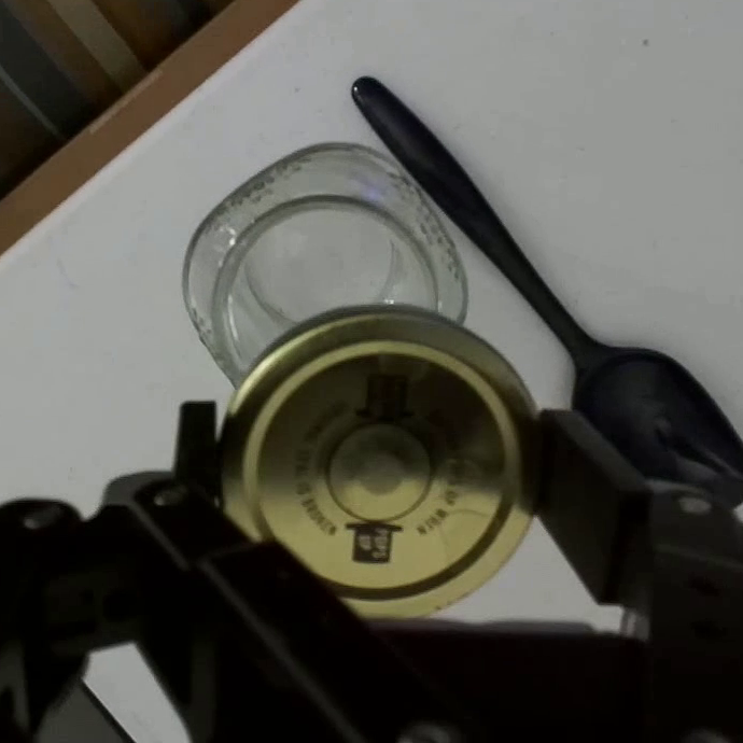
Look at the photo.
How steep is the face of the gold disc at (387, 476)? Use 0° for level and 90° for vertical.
7 deg.
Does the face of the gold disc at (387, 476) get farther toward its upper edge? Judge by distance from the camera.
No.
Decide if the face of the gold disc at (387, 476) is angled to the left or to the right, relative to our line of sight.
Right.
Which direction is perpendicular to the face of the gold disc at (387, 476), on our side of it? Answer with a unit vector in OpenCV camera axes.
x=0.13, y=0.15, z=-0.98
